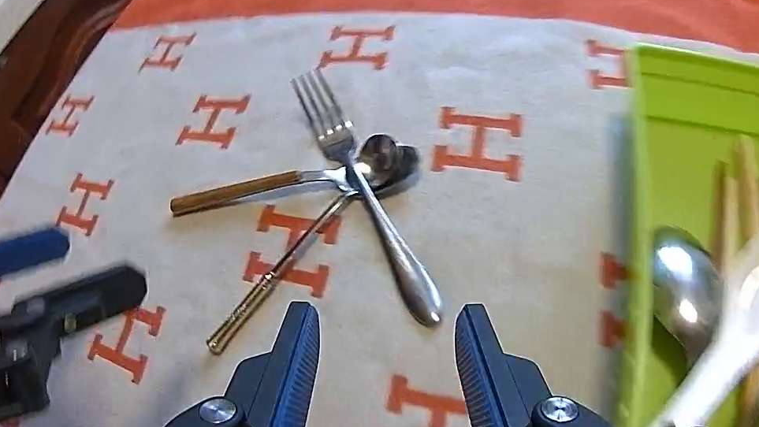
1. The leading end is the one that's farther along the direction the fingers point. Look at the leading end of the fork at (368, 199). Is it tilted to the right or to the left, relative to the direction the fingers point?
left
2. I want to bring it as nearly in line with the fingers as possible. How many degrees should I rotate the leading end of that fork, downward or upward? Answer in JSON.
{"turn": "down", "degrees": 38}
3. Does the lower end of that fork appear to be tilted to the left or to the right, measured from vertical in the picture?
right
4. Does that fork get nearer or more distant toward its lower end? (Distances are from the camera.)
nearer
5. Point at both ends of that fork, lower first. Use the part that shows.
(437, 324) and (300, 75)
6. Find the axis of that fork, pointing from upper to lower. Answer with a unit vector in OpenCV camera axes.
(0.41, 0.74, -0.54)
